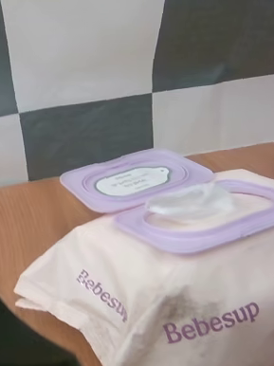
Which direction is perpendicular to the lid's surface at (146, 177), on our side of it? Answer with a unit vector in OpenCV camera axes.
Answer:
x=0.05, y=-0.87, z=-0.49
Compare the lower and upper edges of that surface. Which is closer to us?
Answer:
the lower edge
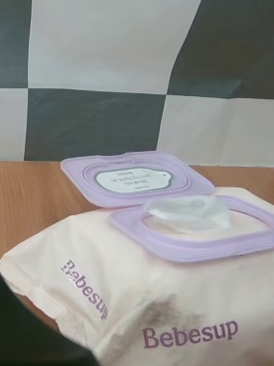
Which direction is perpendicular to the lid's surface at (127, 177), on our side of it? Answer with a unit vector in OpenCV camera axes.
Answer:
x=0.23, y=-0.85, z=-0.47
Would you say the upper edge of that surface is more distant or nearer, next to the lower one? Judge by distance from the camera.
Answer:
more distant
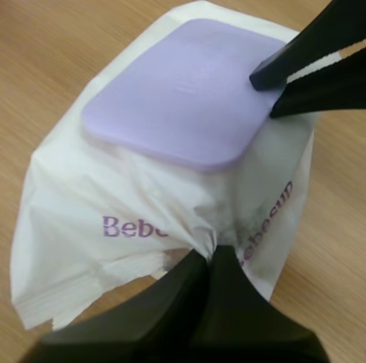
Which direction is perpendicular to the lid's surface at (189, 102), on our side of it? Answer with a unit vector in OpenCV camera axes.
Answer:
x=-0.03, y=-0.56, z=-0.83
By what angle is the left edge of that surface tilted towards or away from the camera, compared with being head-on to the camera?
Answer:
0°
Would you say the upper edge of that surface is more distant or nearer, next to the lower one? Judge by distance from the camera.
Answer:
more distant
